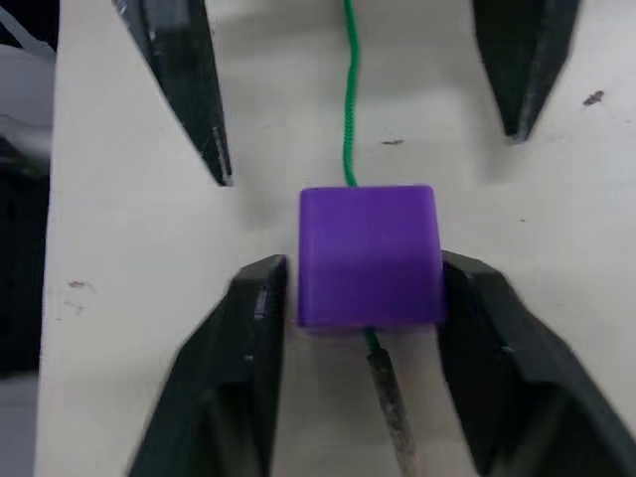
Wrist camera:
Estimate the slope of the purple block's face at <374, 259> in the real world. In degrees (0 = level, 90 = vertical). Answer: 2°.
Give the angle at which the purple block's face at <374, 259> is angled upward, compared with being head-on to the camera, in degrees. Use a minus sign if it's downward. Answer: 15
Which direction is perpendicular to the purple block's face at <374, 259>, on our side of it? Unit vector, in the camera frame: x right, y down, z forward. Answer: x=-0.05, y=-0.31, z=-0.95
